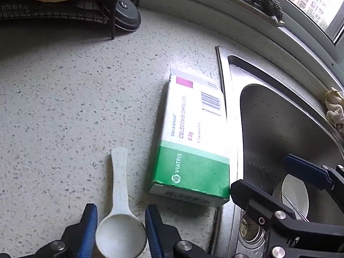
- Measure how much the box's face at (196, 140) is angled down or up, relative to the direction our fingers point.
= 40° up
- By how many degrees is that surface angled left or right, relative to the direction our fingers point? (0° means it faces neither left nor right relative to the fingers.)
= 2° right
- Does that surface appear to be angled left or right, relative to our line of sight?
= right
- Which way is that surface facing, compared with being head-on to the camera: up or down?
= up
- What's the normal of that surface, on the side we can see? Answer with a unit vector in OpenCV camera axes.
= x=0.27, y=-0.55, z=-0.79
